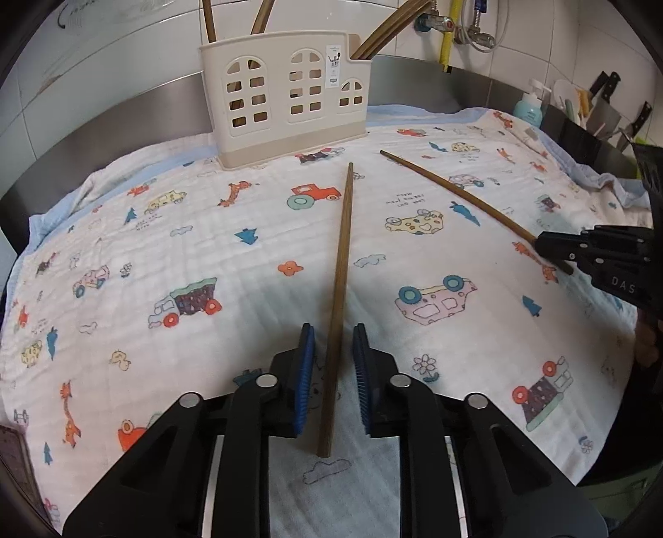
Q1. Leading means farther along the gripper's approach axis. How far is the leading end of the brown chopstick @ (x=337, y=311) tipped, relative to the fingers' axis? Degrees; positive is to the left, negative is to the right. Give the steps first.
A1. Ends: upper (x=350, y=162); lower (x=323, y=457)
Axis, lower to upper (right, down, forward): [0.10, -0.78, 0.62]
Fingers: [0.00, -0.27, 0.96]
Result: -6

